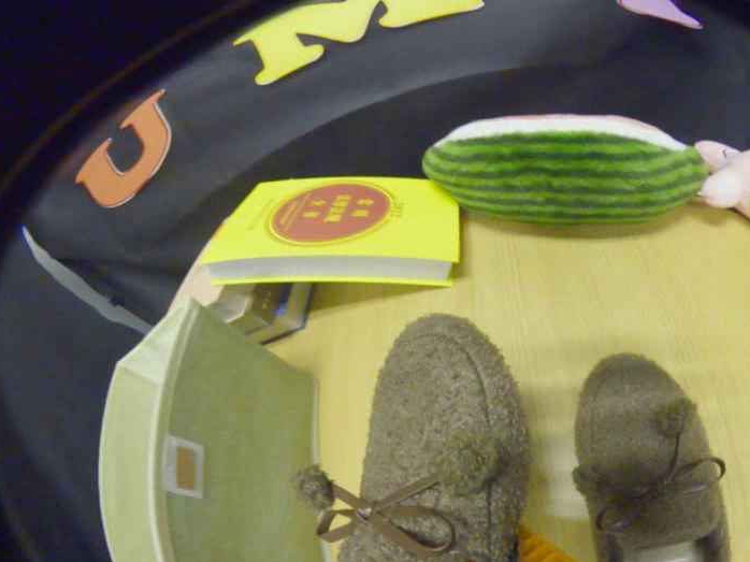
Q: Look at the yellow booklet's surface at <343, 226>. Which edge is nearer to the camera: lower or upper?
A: Lower
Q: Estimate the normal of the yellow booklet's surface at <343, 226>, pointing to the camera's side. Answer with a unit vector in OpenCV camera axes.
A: (0.02, -0.66, -0.75)
